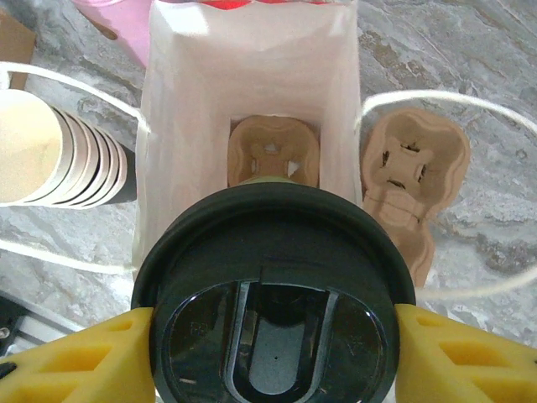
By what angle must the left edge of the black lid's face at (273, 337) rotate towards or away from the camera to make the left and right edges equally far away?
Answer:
turn it away from the camera by 1°
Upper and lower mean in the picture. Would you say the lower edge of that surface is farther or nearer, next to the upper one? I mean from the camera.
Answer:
farther
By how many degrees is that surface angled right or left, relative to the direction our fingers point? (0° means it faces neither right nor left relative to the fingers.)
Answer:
0°
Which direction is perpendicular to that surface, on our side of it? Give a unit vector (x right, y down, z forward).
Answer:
[0.01, 0.32, -0.95]
